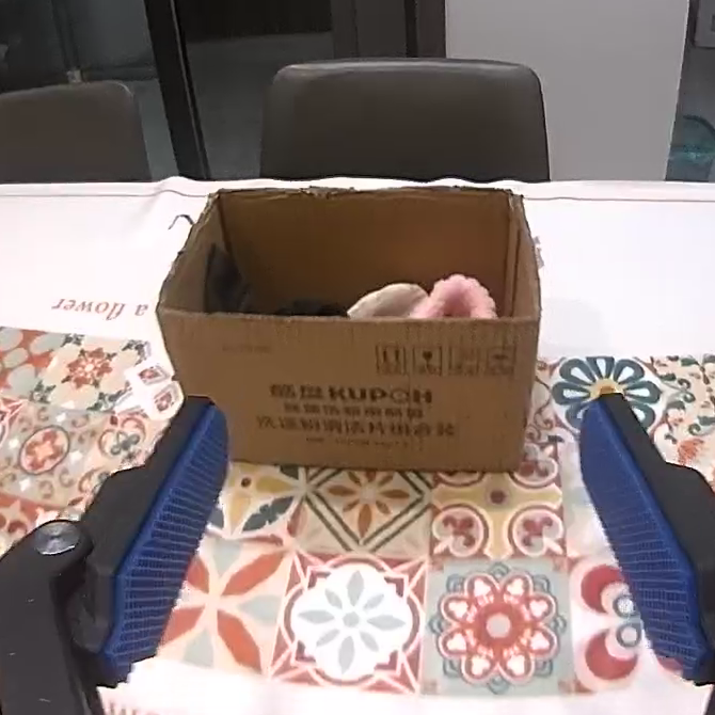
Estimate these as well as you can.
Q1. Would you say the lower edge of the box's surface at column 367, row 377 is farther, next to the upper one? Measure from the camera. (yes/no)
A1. yes

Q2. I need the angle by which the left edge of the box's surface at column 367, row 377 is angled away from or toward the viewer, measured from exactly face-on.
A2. 10 deg away from the viewer

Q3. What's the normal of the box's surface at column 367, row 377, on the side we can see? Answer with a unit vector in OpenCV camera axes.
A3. x=-0.13, y=0.71, z=-0.69

